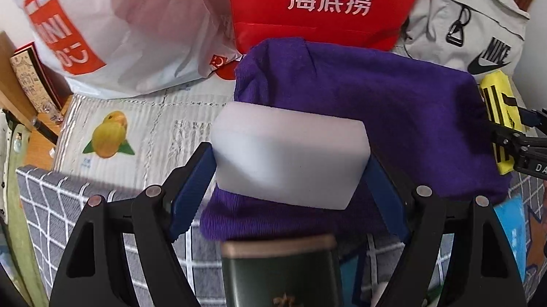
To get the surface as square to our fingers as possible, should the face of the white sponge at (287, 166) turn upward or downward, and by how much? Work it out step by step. Normal (right, down, forward): (-0.19, 0.53, -0.82)
Fingers: (0.05, -0.54, 0.84)
Result: 0 degrees
